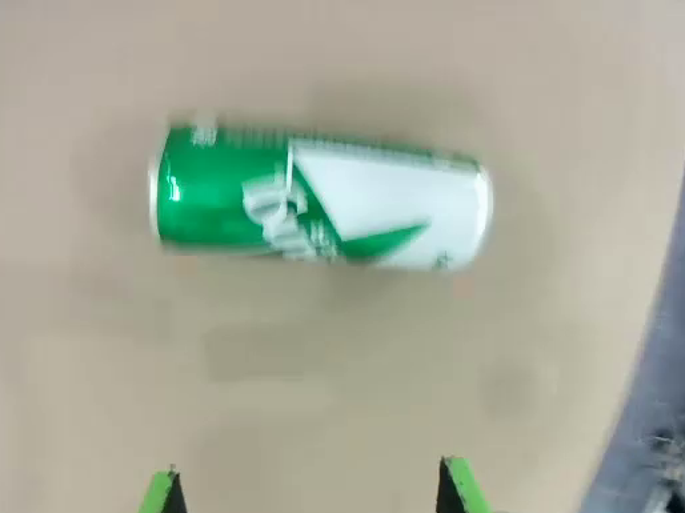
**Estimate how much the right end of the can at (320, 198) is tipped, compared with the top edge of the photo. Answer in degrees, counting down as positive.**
6

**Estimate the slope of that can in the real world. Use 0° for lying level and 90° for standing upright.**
1°

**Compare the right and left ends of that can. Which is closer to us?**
Left

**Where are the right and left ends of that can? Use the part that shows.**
(490, 221) and (148, 187)

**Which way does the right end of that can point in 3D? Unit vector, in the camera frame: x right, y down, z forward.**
[0.98, 0.08, 0.20]

